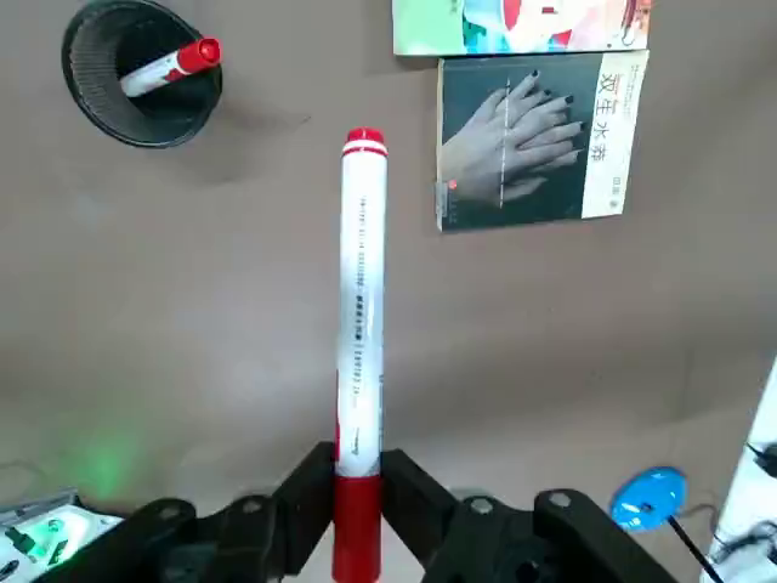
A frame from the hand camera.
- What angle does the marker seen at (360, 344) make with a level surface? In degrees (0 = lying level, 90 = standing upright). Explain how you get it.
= Ends: upper (367, 128); lower (354, 582)
Axis, lower to upper (right, down, forward): (0.02, -1.00, 0.08)
Up: (0.21, 0.44, -0.88)
Result: 30°
